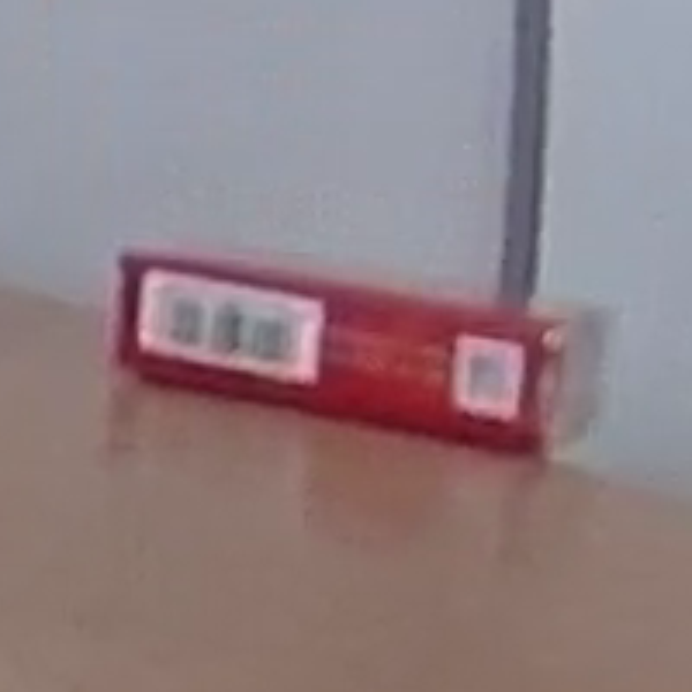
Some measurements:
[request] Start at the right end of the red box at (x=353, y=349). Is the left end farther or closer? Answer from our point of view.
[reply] farther
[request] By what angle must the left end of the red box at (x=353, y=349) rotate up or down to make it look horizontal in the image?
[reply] turn it down by 10 degrees
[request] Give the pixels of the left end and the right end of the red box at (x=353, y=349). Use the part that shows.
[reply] (x=115, y=308) and (x=589, y=394)
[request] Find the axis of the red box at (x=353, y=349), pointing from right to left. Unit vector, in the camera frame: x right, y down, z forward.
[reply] [-0.95, -0.14, 0.29]
